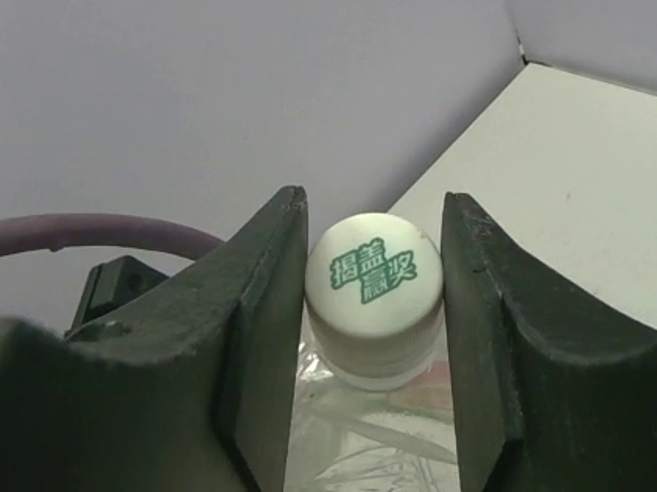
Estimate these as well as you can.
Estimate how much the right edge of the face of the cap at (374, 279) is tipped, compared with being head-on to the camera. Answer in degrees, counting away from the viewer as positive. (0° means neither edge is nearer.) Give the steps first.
Normal (right, down, forward): (-0.11, -0.46, -0.88)
Result: -3

